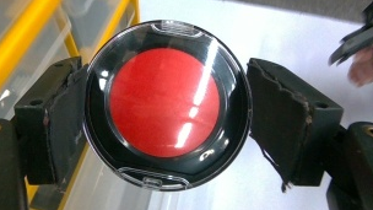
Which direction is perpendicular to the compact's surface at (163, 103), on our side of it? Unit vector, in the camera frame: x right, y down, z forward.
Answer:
x=0.18, y=-0.17, z=-0.97
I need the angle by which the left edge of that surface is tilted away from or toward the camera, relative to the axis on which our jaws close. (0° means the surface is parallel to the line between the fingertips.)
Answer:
1° toward the camera
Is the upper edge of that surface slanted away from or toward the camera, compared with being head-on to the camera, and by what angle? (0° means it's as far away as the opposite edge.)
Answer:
10° away from the camera
